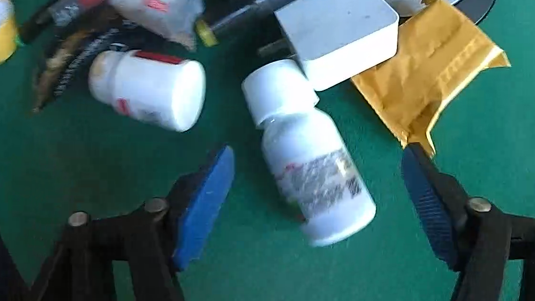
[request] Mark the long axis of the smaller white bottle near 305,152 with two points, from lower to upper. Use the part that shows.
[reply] 347,237 and 265,65
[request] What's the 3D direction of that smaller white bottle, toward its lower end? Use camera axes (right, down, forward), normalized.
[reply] [0.38, 0.90, -0.21]
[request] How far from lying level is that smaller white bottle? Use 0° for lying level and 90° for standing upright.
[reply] 7°
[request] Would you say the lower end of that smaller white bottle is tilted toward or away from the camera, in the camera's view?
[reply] toward the camera
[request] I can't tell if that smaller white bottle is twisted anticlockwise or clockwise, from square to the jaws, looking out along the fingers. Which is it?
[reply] anticlockwise
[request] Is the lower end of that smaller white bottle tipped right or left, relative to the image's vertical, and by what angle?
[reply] right by 25°
